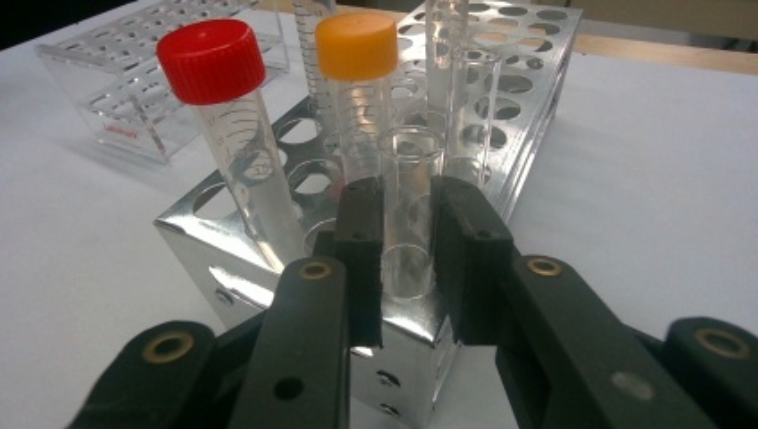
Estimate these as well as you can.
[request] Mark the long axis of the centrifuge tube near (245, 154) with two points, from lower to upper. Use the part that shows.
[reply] (290, 265) and (192, 24)
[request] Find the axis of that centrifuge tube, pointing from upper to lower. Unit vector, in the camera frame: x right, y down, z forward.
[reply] (0.06, 0.66, 0.75)
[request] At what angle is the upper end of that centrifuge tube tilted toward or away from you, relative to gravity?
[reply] 3 deg toward me
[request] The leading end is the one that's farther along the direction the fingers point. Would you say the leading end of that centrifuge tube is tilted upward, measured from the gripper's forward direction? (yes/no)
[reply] No
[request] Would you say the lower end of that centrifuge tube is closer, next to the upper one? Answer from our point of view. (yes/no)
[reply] No
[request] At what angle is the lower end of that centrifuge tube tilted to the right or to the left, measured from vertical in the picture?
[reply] 22 deg to the right
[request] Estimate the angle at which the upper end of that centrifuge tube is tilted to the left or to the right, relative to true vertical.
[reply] 2 deg to the left
